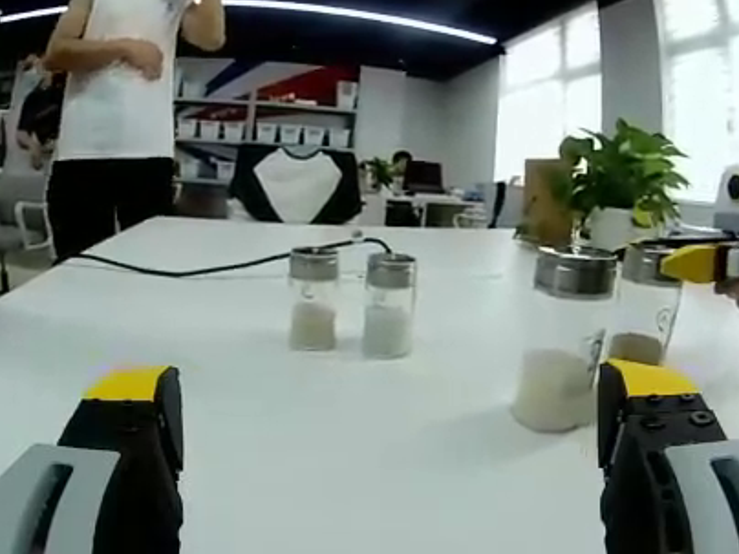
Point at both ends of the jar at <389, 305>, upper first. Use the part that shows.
<391, 253> and <387, 358>
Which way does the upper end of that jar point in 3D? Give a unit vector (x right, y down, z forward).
[0.03, -0.97, -0.24]
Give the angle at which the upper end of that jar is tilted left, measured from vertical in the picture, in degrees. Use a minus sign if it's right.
-2
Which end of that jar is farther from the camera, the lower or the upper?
the lower end
